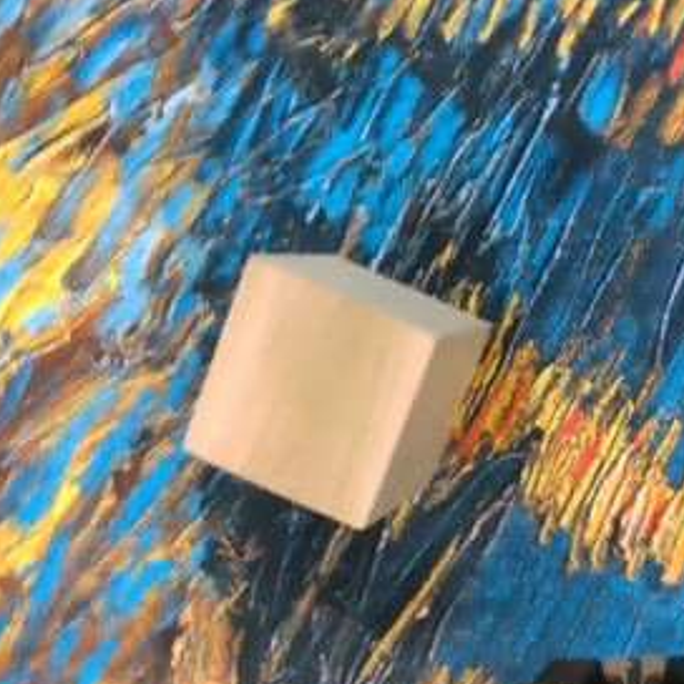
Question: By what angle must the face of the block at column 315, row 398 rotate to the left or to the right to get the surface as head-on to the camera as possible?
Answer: turn it 23 deg right

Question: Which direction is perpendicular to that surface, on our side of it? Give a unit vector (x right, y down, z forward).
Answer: (-0.36, 0.06, -0.93)

